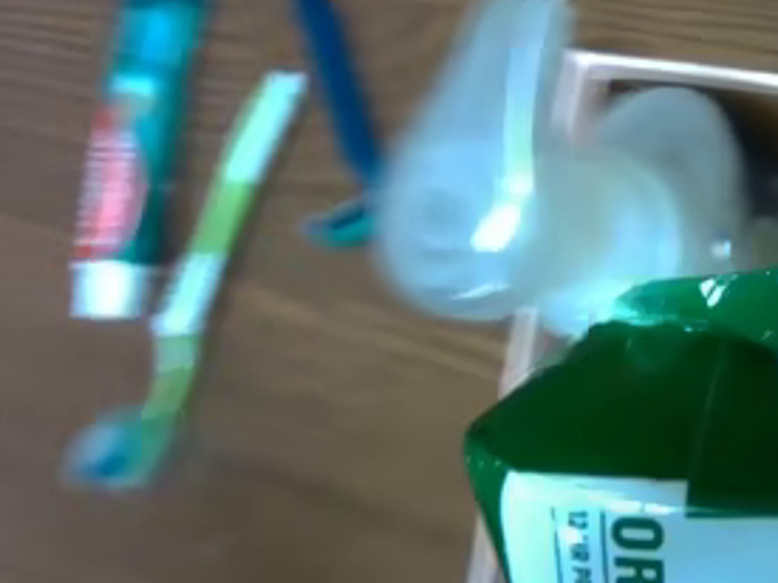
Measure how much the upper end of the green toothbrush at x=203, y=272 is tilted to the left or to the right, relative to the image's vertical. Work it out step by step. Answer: Ends: upper x=279, y=64; lower x=123, y=491
Result: 20 degrees to the right.
